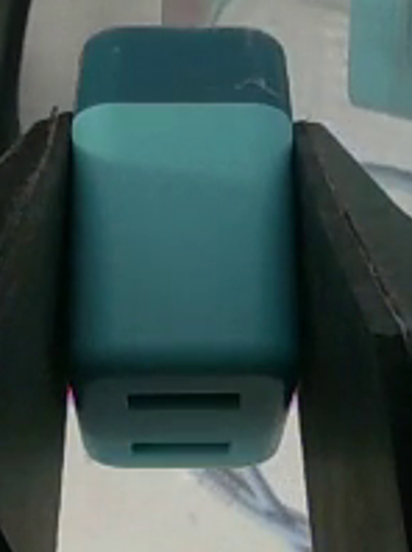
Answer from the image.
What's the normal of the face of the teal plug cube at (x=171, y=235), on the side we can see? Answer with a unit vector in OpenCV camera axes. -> x=0.04, y=-0.18, z=-0.98
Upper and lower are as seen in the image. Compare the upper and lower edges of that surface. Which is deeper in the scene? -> upper
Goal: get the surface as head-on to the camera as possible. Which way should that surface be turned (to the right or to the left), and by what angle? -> turn it 1 deg left
